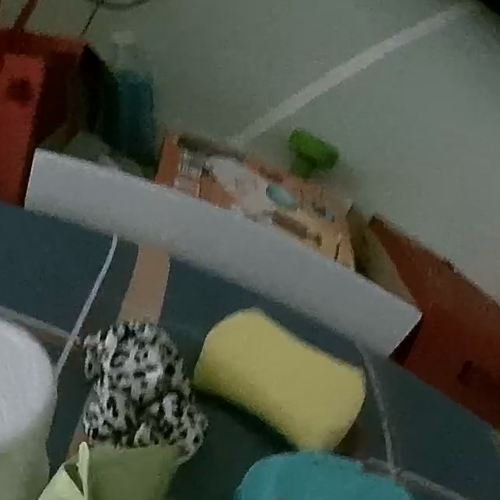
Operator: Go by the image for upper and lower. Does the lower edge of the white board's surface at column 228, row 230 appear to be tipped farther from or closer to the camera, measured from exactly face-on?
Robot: Farther
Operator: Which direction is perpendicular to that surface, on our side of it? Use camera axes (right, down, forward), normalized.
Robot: (0.14, 0.26, -0.96)
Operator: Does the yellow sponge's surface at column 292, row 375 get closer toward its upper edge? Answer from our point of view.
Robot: Nope
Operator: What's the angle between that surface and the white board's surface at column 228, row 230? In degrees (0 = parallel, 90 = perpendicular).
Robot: 78 degrees
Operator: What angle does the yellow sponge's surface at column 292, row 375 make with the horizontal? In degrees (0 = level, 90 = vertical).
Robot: 13 degrees
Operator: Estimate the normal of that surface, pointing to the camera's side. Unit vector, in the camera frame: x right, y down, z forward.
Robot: (0.25, -0.87, -0.42)
